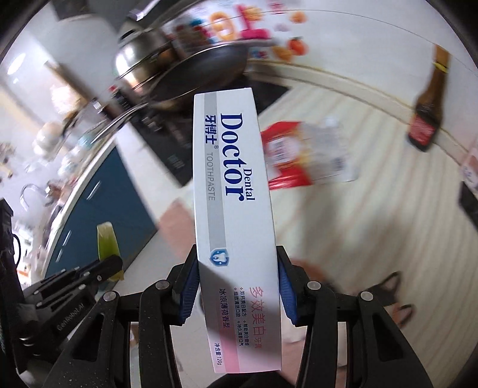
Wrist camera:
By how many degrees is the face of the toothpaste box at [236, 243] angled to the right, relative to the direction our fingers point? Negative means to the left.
2

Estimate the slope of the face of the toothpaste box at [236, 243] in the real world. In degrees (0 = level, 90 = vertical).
25 degrees

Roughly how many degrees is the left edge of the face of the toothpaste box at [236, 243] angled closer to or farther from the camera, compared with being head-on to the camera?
closer by 1 degree

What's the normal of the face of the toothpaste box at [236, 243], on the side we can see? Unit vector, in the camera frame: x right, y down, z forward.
x=0.04, y=-0.27, z=-0.96

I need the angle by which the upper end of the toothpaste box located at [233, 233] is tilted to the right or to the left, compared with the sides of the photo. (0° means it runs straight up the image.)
left by 5 degrees

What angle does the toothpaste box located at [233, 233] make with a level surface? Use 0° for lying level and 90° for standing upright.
14 degrees

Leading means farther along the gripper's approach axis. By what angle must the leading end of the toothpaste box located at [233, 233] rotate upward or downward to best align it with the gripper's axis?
turn it down by 62 degrees

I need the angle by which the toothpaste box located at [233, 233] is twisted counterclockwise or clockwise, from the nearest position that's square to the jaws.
CCW by 5 degrees

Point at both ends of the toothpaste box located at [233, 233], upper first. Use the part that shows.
[223, 89] and [246, 374]

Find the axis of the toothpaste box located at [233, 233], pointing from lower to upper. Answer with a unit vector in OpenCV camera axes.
x=-0.08, y=-0.96, z=0.26

